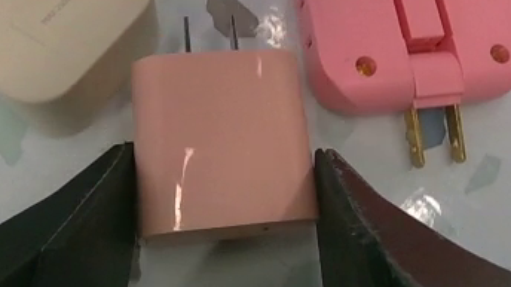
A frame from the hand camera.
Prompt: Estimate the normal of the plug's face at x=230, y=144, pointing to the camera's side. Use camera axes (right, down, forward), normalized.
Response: x=0.15, y=-0.25, z=-0.96

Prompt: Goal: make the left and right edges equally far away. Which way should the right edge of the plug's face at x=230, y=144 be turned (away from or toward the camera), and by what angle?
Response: Turn it 6 degrees toward the camera.

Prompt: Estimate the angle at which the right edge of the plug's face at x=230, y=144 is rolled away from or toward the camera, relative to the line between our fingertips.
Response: 8 degrees away from the camera.

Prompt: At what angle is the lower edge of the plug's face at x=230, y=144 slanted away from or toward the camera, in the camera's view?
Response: 15 degrees toward the camera.

